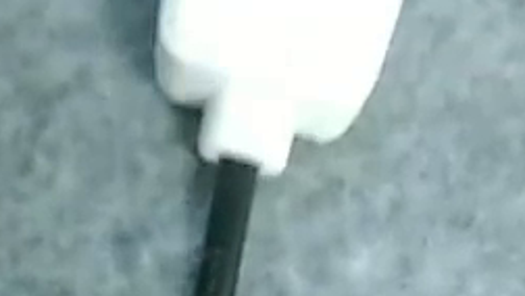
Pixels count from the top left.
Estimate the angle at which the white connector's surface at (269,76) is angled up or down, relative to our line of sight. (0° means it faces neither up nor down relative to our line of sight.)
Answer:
up by 5°
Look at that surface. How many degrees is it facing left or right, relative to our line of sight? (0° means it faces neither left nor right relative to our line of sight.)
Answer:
right by 2°
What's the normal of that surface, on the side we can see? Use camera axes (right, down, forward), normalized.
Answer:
[0.04, -0.02, -1.00]
